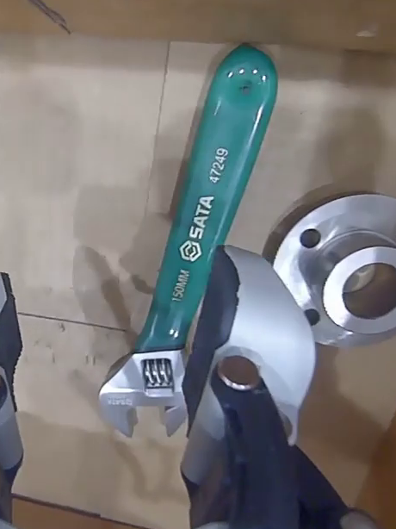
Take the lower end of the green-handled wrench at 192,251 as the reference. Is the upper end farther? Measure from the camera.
Nope
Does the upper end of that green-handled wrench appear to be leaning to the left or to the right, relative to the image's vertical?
To the right
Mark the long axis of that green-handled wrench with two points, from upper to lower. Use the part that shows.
260,48 and 128,435
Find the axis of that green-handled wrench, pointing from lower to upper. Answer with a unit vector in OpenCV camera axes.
x=0.31, y=-0.91, z=-0.28
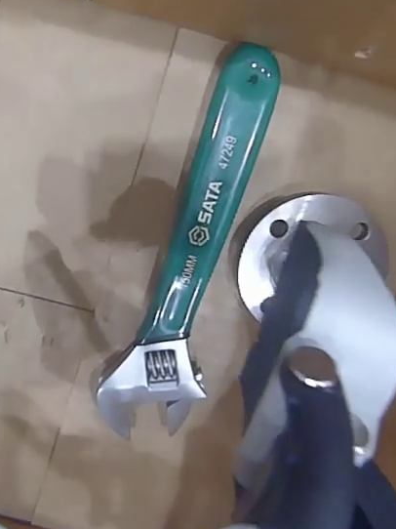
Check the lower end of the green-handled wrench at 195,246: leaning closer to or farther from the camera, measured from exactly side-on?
Farther from the camera
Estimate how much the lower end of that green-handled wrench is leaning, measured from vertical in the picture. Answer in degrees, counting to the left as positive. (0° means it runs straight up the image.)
18
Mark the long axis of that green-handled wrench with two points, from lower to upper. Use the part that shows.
132,439 and 258,45
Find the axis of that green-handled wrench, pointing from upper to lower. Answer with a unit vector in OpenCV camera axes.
x=-0.30, y=0.92, z=0.24
